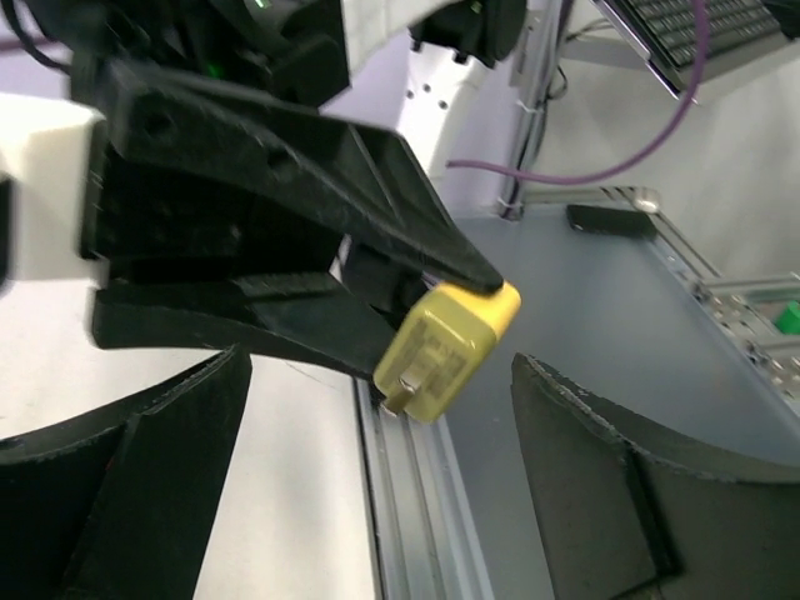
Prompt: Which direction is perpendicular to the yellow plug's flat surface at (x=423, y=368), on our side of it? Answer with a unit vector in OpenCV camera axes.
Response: [-0.47, 0.35, -0.81]

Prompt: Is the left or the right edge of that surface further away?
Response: left

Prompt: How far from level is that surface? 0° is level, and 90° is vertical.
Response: 75°

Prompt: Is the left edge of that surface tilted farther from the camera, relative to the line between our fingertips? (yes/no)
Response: yes

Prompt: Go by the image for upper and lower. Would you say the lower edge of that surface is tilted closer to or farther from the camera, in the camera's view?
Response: farther

